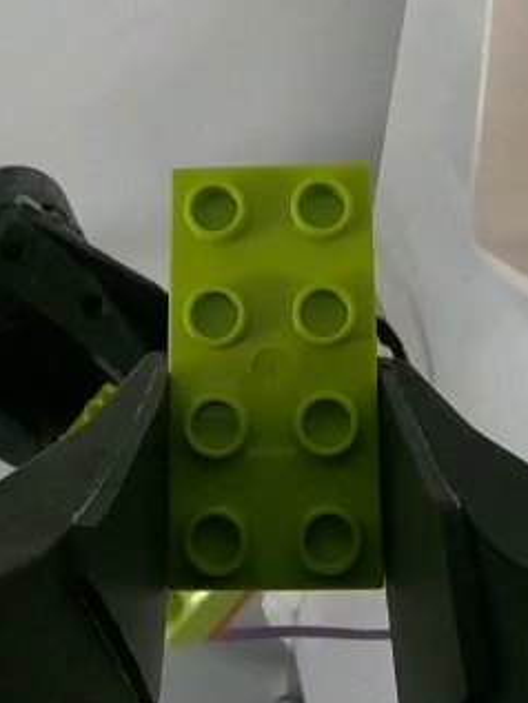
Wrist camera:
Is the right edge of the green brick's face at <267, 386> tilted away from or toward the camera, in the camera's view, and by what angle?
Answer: 4 degrees toward.
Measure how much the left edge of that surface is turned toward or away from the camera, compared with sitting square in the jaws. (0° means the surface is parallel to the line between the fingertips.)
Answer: 2 degrees away.
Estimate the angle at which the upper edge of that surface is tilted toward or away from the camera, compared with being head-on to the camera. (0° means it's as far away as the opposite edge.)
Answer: 1 degree away.
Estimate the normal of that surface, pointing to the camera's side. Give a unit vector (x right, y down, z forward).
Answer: [-0.07, -0.06, -1.00]
